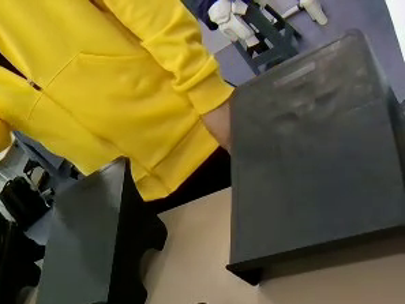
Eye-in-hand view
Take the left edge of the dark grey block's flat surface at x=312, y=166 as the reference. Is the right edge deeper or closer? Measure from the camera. Closer
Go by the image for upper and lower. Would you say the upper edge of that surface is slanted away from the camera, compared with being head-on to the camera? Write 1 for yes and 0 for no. 1
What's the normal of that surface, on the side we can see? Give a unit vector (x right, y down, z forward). [-0.68, -0.44, -0.59]
